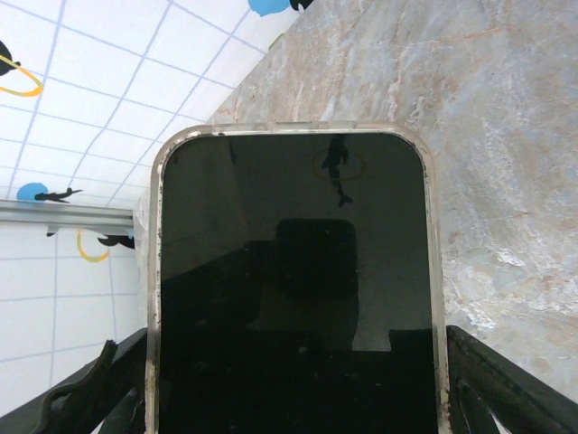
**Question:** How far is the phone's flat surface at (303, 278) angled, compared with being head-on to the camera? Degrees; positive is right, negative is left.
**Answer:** -1

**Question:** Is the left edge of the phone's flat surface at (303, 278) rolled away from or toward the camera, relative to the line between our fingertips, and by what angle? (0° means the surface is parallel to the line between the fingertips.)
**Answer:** 2° away.

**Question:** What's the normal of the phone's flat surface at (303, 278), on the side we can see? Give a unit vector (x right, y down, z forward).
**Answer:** [-0.06, -0.11, -0.99]

